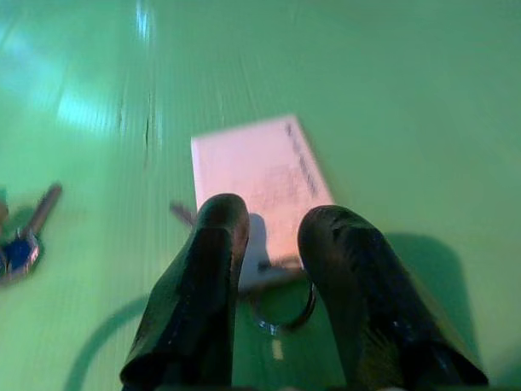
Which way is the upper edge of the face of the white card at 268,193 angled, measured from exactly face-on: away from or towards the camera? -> away from the camera
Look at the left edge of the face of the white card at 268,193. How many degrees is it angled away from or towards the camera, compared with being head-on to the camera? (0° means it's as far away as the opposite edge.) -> 8° away from the camera
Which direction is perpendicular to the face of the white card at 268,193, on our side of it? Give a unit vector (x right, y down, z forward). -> x=-0.12, y=-0.60, z=-0.79
